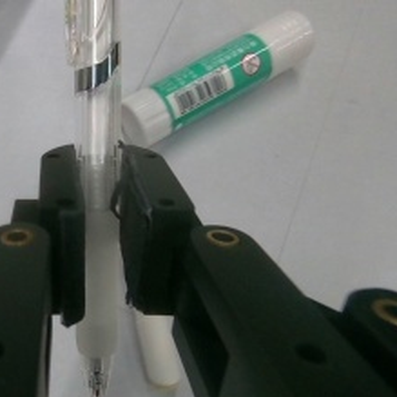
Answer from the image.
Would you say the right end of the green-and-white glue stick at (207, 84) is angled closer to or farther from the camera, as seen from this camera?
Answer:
farther
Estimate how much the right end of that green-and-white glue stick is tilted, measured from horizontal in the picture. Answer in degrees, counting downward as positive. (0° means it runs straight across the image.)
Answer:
-29
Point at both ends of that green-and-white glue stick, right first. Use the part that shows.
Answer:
(311, 27) and (121, 132)
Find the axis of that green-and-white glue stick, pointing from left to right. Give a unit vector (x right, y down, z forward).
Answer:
[0.79, -0.48, 0.37]
